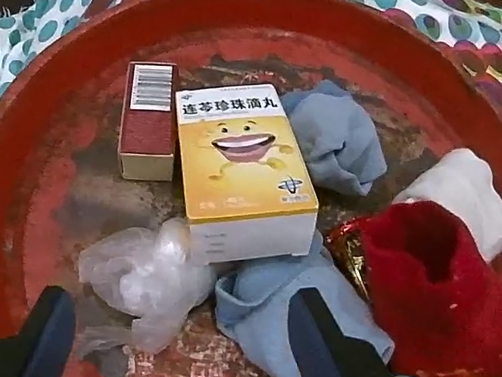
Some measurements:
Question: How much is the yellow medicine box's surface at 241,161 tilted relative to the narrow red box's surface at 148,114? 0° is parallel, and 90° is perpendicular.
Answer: 20 degrees

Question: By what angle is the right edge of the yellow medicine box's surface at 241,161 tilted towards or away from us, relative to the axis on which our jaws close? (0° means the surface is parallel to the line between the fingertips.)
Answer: 5 degrees towards us

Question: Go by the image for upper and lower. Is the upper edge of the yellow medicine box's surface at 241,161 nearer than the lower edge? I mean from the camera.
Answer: nope

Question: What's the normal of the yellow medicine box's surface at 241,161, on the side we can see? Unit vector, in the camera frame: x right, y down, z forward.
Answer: x=0.04, y=-0.70, z=-0.72

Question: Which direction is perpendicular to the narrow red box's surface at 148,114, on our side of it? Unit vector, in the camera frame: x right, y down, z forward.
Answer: x=0.19, y=-0.42, z=-0.89

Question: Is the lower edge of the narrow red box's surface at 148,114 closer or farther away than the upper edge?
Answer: closer

